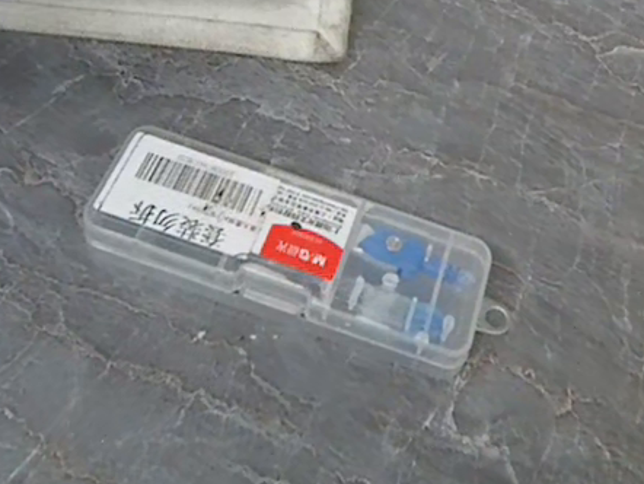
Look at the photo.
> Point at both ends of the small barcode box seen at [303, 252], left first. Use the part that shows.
[95, 180] and [504, 321]
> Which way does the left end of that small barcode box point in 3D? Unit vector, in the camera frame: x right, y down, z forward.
x=-0.95, y=-0.31, z=0.07
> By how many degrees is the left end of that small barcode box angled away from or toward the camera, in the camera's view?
Away by 5 degrees.
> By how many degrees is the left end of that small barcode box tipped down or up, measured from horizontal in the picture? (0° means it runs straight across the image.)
Up by 19 degrees.
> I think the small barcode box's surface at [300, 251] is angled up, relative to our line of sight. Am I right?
Yes.
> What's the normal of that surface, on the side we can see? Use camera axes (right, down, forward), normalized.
x=0.11, y=-0.52, z=-0.85
